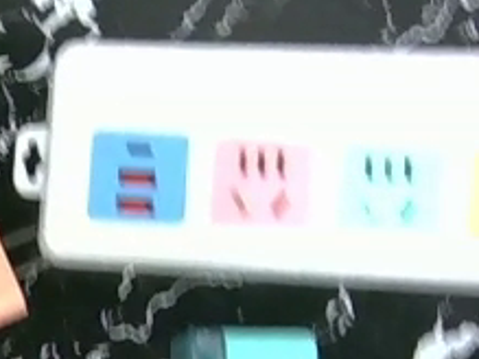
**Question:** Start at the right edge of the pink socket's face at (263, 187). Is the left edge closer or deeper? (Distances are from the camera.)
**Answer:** Closer.

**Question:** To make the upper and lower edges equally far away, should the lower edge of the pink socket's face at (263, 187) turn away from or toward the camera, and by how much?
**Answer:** Turn it away from the camera by 11°.

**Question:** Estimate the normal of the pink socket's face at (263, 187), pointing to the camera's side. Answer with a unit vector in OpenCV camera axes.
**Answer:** [0.29, -0.19, -0.94]

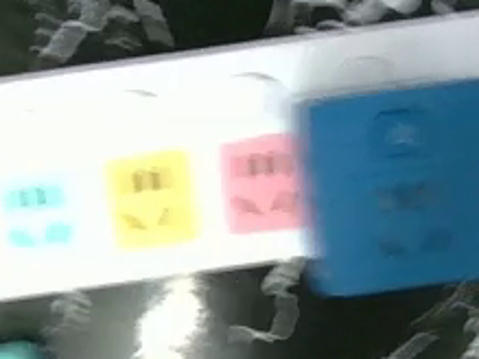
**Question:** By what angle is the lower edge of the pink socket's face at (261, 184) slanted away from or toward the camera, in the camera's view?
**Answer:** Away by 7°.

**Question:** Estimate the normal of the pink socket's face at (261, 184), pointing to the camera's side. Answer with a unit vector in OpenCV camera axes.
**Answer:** [-0.01, 0.11, -0.99]

